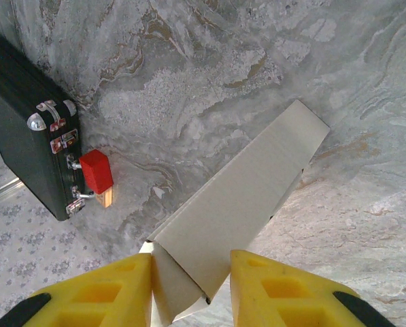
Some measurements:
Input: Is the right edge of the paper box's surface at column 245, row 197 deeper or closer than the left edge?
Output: Deeper
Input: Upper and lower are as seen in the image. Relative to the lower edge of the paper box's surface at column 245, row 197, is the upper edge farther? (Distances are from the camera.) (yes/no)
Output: Yes
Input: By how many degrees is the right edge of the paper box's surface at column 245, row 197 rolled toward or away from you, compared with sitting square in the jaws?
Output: 21° away from me
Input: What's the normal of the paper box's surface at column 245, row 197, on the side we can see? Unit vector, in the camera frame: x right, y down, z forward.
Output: [0.38, -0.47, -0.79]
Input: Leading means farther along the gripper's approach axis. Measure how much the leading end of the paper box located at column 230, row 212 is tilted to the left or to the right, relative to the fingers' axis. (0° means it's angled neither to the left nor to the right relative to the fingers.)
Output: 40° to the right
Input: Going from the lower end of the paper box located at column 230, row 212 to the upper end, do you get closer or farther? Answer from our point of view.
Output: Farther
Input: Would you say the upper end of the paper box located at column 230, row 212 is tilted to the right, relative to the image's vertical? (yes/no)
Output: Yes
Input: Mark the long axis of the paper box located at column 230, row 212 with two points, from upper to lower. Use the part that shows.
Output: column 312, row 110 and column 144, row 318
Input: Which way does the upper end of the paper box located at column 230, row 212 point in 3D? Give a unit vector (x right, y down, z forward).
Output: [0.59, -0.55, 0.59]
